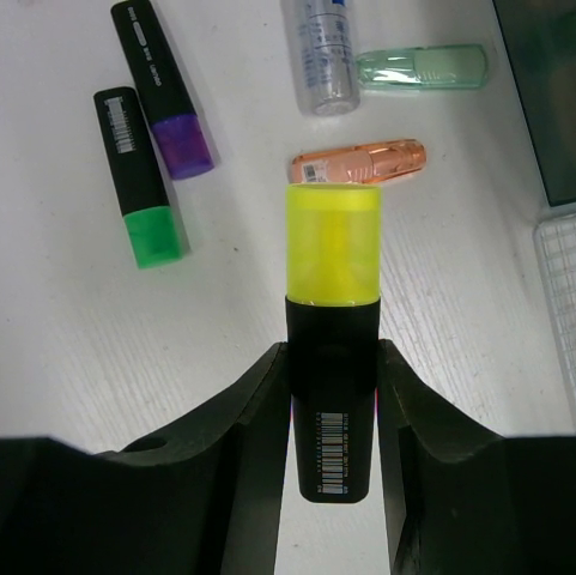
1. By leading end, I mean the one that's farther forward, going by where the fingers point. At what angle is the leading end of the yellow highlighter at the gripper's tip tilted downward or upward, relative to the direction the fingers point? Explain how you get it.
Ends: upper (x=330, y=184); lower (x=337, y=503)
Axis, lower to upper (right, down, forward): [-0.05, -0.95, -0.32]
Fingers: [0.08, -0.76, 0.64]
Result: 59 degrees up
